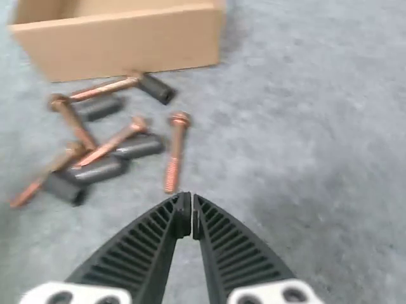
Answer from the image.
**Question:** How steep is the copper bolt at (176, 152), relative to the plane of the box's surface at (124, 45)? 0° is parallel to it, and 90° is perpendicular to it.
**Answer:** 84°

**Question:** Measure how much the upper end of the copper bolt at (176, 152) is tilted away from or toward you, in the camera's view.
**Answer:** 23° away

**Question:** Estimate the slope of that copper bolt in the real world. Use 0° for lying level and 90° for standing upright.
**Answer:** 3°

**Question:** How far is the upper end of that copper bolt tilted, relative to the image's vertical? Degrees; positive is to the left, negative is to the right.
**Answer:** -9

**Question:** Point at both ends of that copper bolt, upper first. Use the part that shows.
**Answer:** (182, 111) and (169, 193)

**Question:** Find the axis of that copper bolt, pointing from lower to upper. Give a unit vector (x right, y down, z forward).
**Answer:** [0.10, -0.91, 0.40]

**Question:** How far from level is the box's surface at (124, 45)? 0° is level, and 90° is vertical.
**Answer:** 90°

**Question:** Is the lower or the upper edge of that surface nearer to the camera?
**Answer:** Upper

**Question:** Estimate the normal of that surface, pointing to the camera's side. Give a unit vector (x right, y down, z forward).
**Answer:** [-0.01, 0.89, -0.46]

